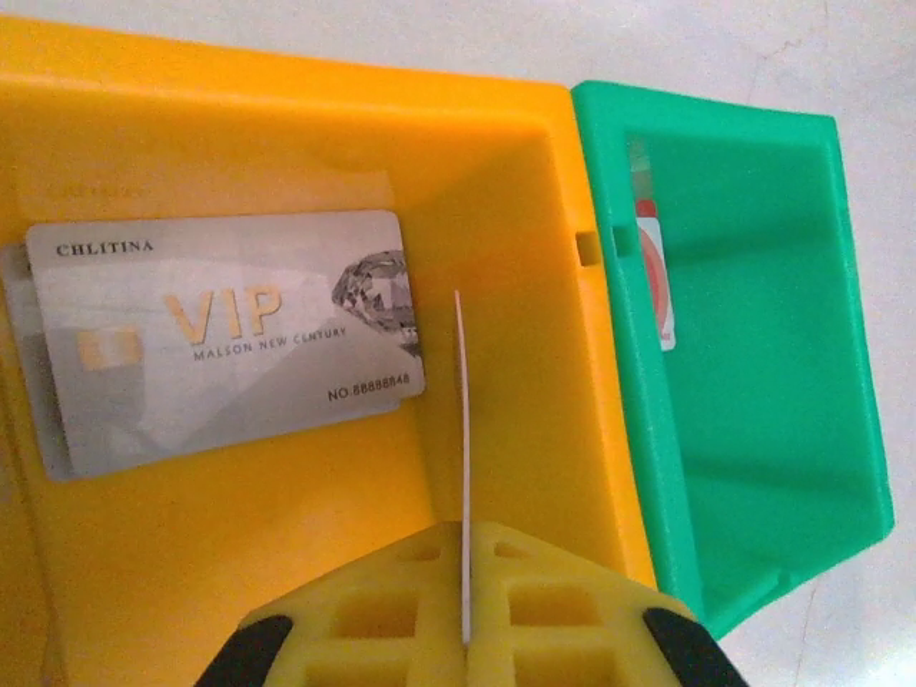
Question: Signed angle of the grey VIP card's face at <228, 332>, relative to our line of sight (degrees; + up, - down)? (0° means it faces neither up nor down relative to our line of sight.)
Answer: 3

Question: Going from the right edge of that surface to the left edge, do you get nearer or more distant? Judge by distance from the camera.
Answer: Nearer.

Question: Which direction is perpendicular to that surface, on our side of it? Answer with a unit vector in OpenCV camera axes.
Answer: (0.56, -0.04, -0.83)

